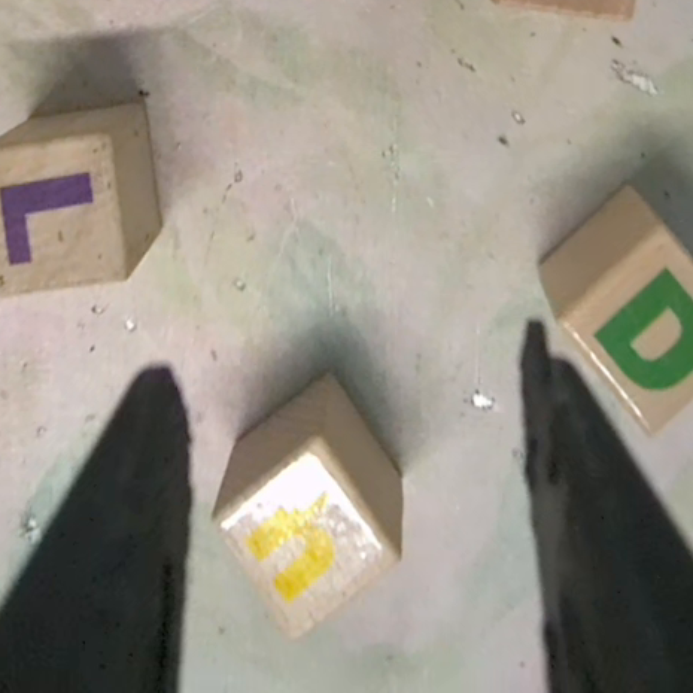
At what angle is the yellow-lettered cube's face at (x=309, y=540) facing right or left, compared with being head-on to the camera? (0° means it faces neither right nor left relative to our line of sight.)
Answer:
left by 4 degrees
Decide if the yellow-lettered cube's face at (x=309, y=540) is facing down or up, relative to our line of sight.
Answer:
down
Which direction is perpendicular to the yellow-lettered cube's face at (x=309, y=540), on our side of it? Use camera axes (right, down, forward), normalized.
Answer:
x=-0.02, y=0.41, z=-0.91
